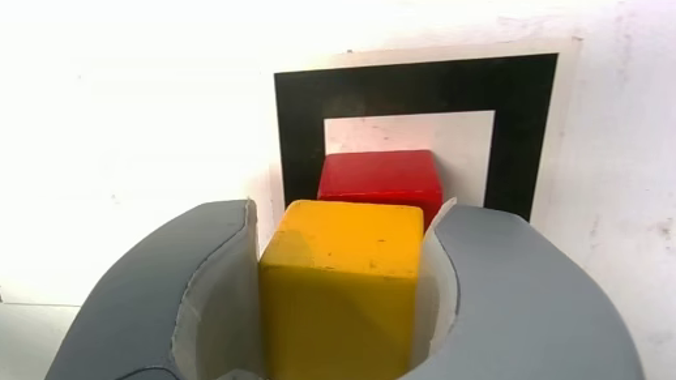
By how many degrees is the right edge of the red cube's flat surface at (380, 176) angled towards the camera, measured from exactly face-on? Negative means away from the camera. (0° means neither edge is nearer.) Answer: 3
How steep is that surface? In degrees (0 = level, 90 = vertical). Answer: 89°
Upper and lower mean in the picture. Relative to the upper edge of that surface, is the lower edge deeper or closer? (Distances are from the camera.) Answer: Closer
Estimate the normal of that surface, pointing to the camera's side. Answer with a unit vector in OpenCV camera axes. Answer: (-0.05, -0.93, -0.37)
